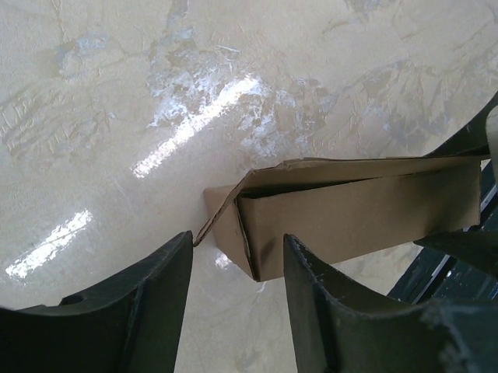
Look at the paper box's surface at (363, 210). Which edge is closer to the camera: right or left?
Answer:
Left
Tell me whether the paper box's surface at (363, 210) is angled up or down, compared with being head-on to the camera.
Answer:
Down
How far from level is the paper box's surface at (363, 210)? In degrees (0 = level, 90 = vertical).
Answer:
10°
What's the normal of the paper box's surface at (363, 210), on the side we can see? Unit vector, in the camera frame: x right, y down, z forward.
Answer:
[0.33, 0.12, -0.94]
